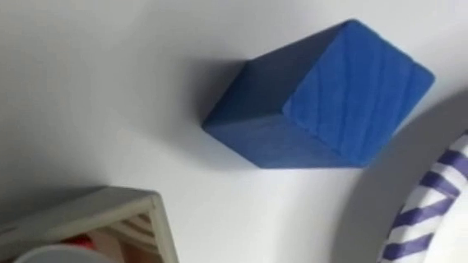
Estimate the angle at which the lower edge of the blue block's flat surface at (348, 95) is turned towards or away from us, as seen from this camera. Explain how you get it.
Normal (right, down, forward): x=0.38, y=-0.03, z=-0.92
Result: 4 deg towards us.
